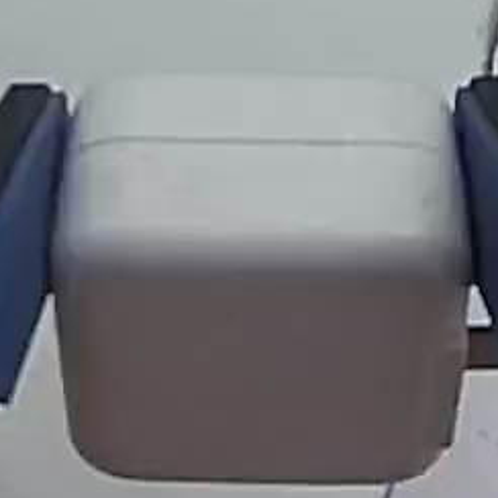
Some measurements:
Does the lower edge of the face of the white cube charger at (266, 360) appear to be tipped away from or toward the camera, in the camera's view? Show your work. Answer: Normal (right, down, forward): [0.00, 0.65, -0.76]
Result: away
